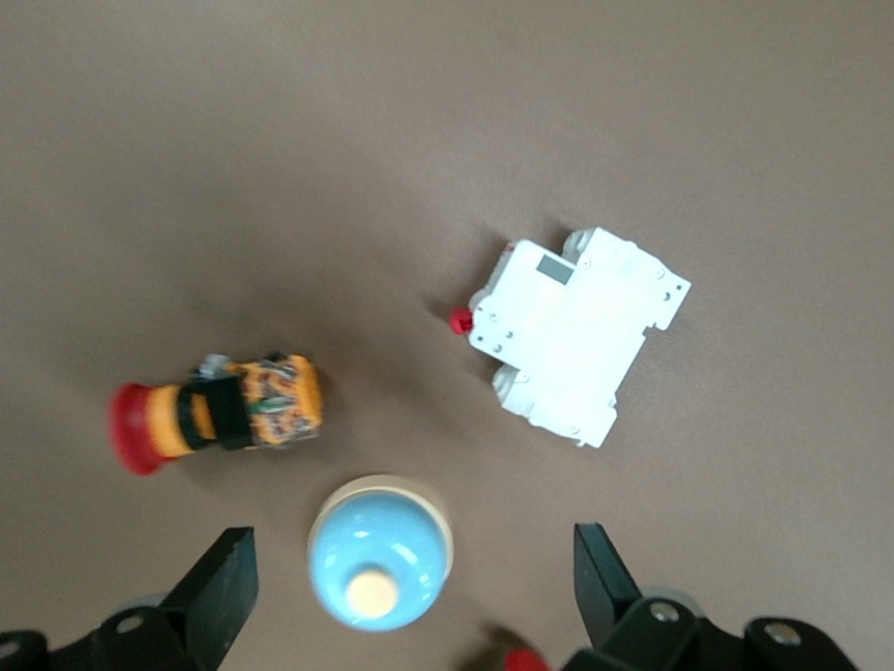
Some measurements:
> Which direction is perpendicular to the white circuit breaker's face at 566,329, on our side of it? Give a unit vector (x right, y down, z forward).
(0.01, 0.14, -0.99)
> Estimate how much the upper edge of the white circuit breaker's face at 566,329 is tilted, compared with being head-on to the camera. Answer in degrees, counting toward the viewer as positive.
8
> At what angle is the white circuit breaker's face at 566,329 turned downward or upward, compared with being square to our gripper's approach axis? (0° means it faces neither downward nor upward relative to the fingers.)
downward by 2°
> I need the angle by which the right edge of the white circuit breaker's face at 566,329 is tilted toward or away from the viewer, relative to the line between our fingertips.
away from the viewer by 1°
